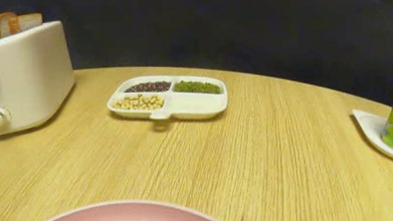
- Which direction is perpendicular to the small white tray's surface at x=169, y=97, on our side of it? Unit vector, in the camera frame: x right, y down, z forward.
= [0.01, -0.90, -0.44]
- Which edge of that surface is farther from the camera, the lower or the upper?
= the upper edge
